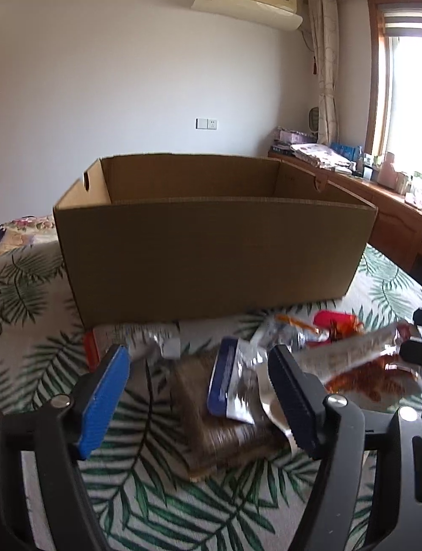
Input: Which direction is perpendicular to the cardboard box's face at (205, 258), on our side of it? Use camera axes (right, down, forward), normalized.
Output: [0.25, 0.60, -0.76]
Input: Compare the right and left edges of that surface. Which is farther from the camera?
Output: the right edge
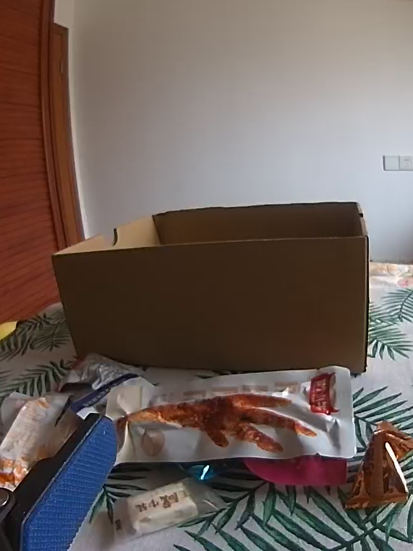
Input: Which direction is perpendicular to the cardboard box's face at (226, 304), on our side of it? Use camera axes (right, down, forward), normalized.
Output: [-0.32, 0.35, -0.88]
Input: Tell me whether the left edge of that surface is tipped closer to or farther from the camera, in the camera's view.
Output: farther from the camera
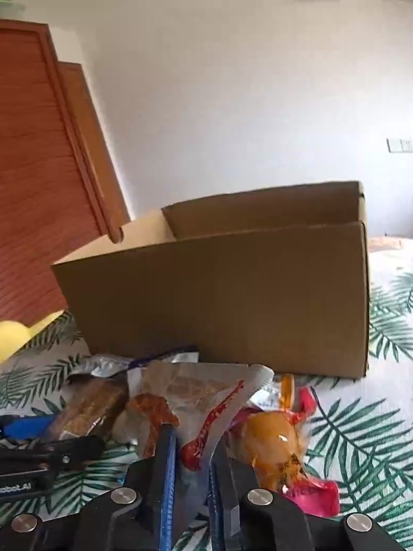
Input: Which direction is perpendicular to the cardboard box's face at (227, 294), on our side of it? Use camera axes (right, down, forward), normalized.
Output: [-0.40, 0.44, -0.80]
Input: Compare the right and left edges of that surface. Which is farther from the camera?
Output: the left edge
